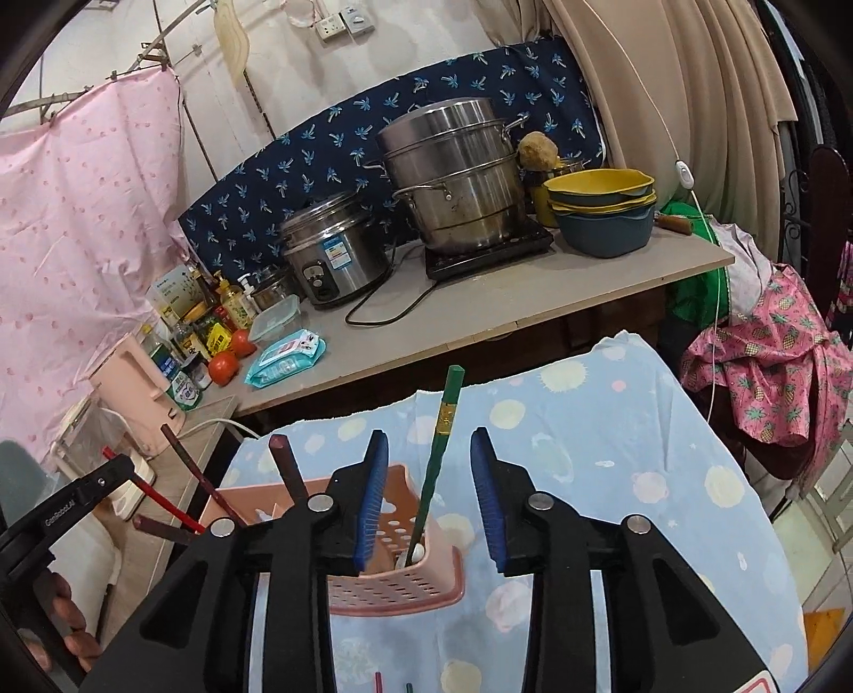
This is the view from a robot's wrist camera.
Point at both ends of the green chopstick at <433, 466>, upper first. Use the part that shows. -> <457, 365> and <408, 566>
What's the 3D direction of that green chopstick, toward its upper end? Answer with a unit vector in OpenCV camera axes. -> (0.18, -0.95, -0.24)
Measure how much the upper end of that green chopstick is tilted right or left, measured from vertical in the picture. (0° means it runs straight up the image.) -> Right by 14°
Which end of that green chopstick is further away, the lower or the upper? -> Lower
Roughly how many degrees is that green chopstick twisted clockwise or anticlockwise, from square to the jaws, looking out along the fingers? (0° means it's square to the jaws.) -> Clockwise by 11°
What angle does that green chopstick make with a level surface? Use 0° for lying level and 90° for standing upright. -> 54°
